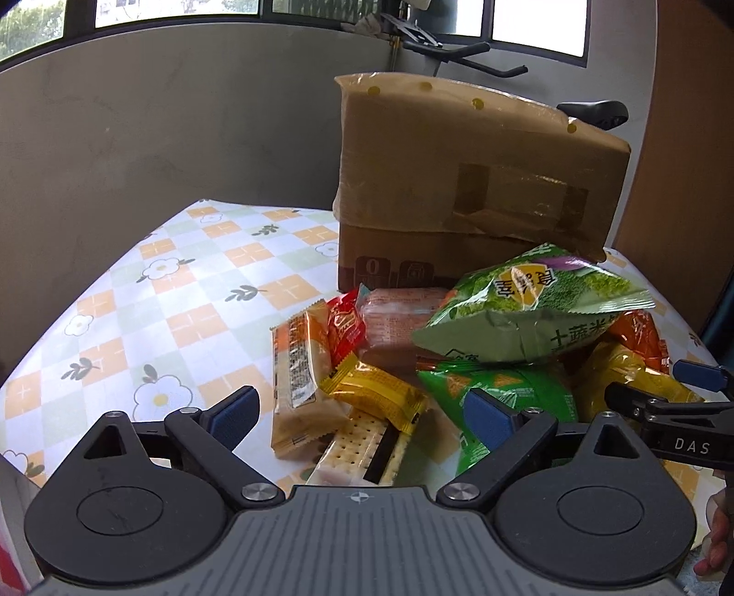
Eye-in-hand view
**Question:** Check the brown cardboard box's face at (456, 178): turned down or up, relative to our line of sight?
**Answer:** down

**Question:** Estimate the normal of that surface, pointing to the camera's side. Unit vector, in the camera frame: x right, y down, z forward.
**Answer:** (-0.08, 0.61, -0.79)

